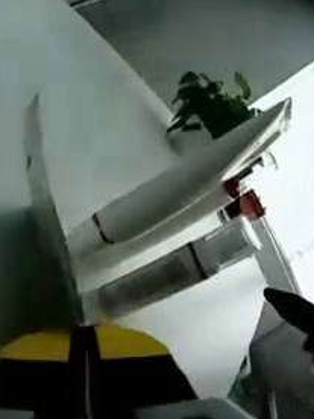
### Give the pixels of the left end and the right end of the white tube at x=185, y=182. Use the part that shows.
x=69, y=250 and x=295, y=109

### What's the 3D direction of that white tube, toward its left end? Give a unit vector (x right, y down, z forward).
x=-0.83, y=0.48, z=0.28

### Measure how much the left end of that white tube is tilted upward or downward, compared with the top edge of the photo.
32 degrees down

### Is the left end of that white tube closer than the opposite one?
no

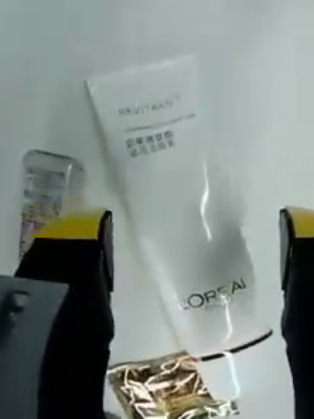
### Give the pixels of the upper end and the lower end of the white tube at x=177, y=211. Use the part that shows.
x=134, y=67 and x=230, y=348

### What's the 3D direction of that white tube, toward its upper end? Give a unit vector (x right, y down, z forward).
x=-0.30, y=-0.95, z=-0.04

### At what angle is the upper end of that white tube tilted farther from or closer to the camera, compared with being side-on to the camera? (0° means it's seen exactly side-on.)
5 degrees closer

